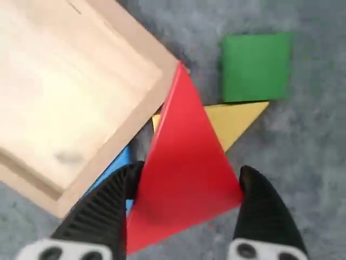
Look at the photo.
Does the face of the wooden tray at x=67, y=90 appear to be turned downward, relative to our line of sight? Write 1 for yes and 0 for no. 1
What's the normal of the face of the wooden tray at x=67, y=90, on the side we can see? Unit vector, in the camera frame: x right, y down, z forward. (0.05, 0.30, -0.95)
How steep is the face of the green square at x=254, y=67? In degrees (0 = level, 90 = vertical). 2 deg
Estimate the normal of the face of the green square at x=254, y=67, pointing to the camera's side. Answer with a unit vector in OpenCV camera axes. (0.04, 0.26, -0.96)
